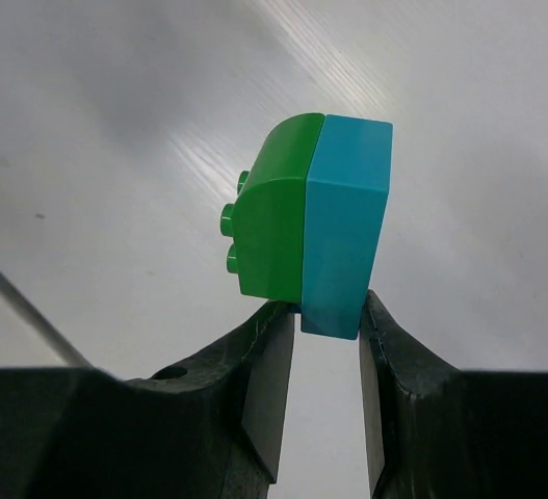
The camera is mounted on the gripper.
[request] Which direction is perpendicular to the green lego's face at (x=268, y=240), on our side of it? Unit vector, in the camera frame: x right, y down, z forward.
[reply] (-0.26, 0.70, -0.66)
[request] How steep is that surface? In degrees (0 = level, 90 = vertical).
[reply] 36°
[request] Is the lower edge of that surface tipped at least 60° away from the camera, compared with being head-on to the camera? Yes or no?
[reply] No
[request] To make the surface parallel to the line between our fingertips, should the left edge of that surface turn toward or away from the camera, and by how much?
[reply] Turn it toward the camera by 8°
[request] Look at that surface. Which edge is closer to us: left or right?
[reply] The right edge
